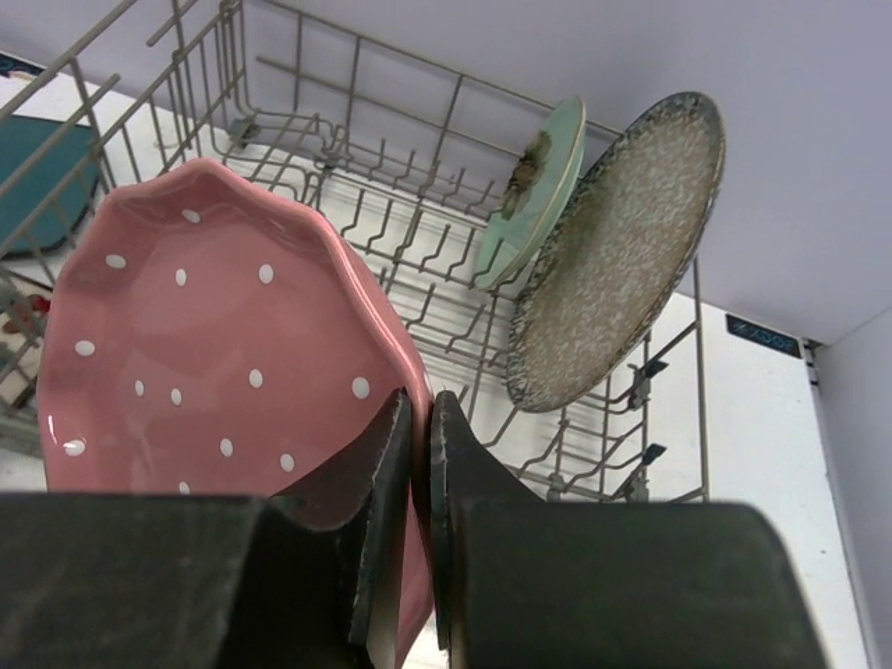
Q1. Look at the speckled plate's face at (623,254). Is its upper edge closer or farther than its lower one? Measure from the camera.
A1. Farther

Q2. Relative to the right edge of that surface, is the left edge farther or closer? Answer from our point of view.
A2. Farther

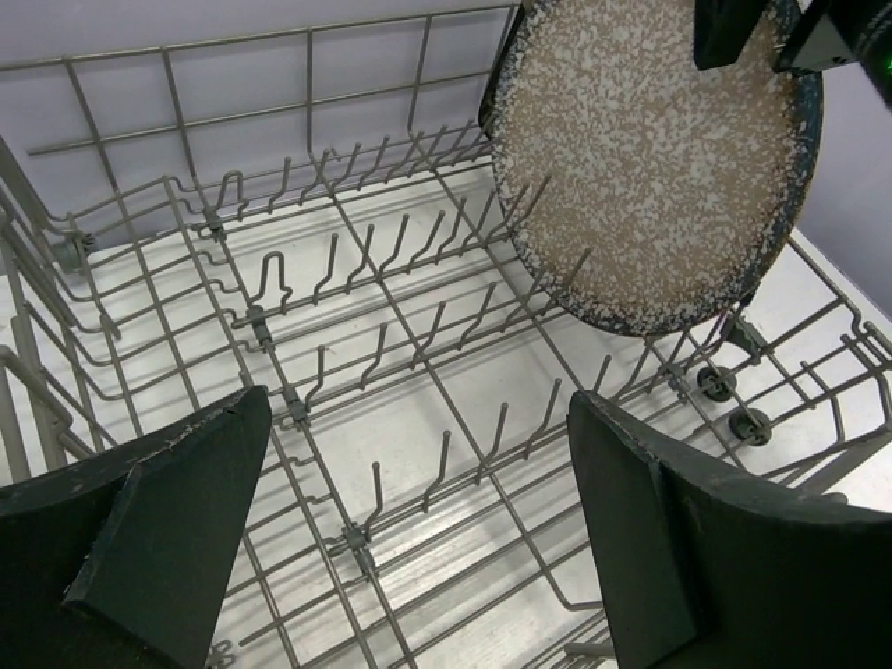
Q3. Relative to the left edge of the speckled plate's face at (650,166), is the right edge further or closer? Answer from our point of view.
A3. Closer

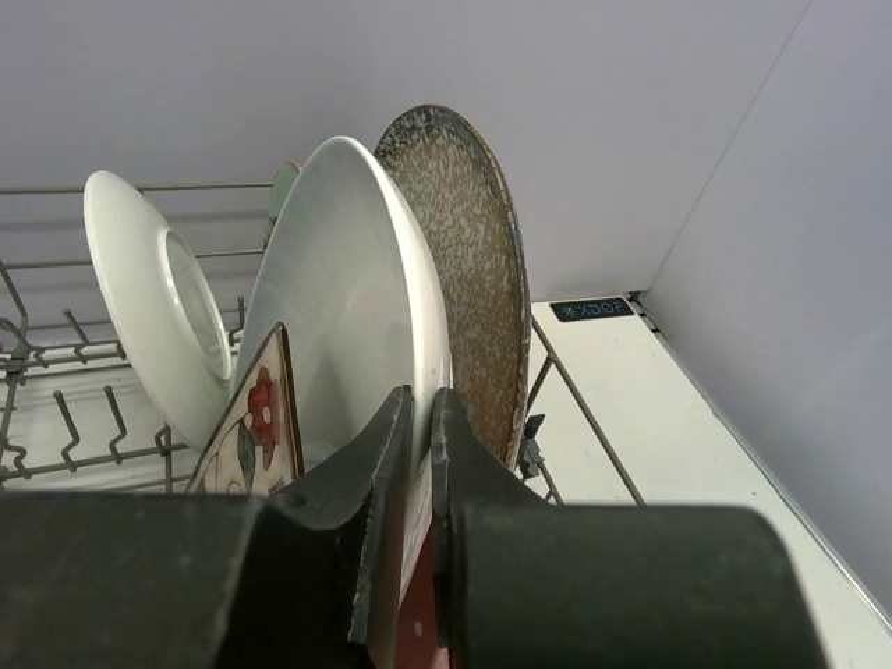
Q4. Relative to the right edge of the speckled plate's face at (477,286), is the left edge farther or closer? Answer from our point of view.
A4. Farther

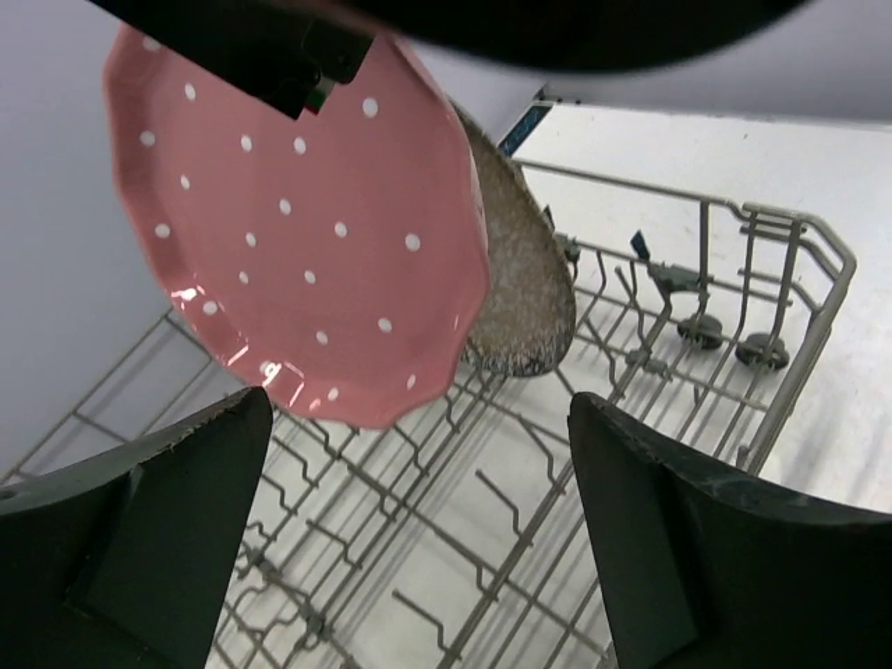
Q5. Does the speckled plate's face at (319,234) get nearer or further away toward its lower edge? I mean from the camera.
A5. Further away

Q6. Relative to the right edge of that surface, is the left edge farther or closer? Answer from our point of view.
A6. Farther

